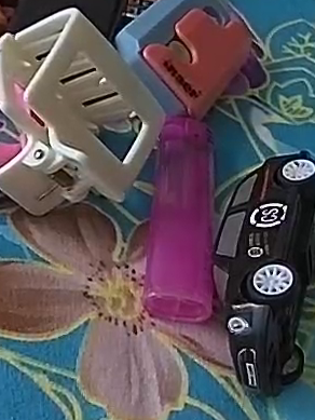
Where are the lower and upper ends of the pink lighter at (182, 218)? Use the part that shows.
(175, 321) and (186, 116)
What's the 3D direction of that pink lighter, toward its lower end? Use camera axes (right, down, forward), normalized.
x=-0.07, y=0.70, z=-0.71
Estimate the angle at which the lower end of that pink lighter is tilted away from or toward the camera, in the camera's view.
46° toward
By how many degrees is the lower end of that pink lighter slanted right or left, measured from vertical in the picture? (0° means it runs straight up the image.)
3° left
